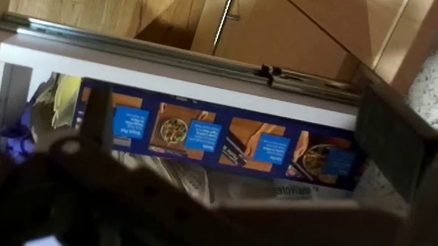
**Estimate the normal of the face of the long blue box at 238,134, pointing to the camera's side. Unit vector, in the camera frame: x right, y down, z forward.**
[0.25, 0.41, -0.88]

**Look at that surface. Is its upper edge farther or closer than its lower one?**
Closer

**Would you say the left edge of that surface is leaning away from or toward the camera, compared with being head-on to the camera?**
Toward the camera

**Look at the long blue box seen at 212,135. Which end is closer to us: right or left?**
The left end

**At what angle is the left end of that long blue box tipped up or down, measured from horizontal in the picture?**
13 degrees up

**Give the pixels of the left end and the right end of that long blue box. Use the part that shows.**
76,104 and 364,169

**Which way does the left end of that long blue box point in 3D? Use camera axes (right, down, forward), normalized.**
[-0.92, -0.20, -0.35]

